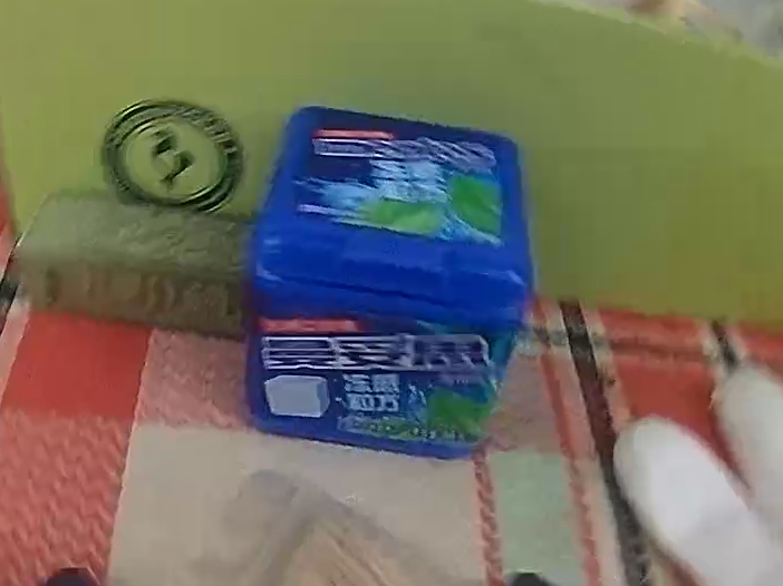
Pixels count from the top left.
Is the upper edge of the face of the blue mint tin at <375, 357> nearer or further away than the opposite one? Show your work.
Normal (right, down, forward): (-0.06, 0.65, -0.76)
Result: nearer
